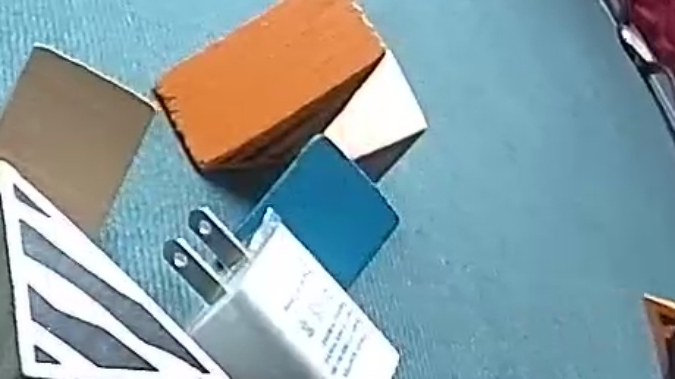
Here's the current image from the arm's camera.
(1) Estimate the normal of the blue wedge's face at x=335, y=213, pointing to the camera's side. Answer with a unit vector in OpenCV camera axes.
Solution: x=0.26, y=-0.12, z=-0.96
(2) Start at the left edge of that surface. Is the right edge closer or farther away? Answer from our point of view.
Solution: farther away
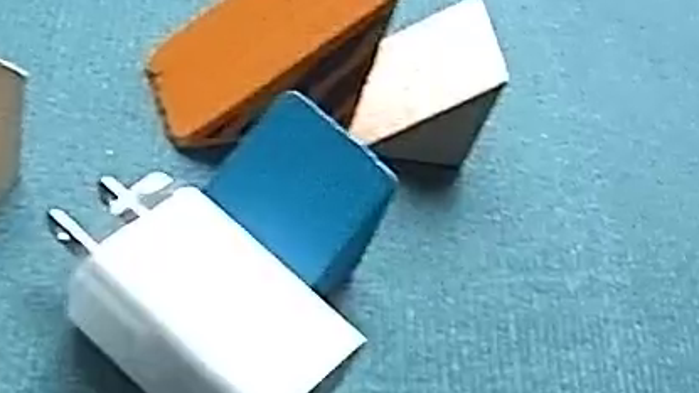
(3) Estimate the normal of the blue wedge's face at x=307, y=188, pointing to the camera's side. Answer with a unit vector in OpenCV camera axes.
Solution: x=-0.22, y=-0.17, z=-0.96
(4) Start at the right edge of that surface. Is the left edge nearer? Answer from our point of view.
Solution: no
